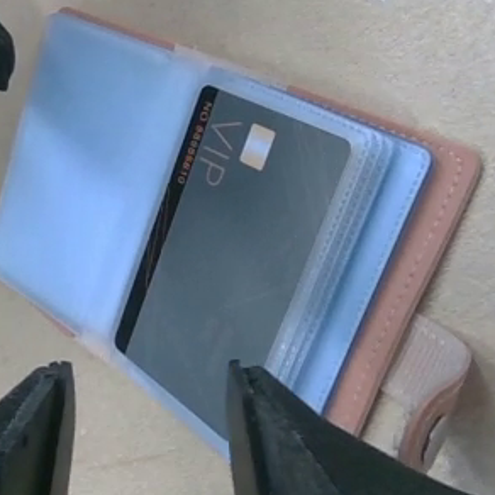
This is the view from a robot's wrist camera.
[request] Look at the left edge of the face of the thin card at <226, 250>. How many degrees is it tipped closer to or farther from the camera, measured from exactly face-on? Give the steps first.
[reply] Normal (right, down, forward): (-0.60, -0.04, -0.80)
Result: farther from the camera by 39 degrees
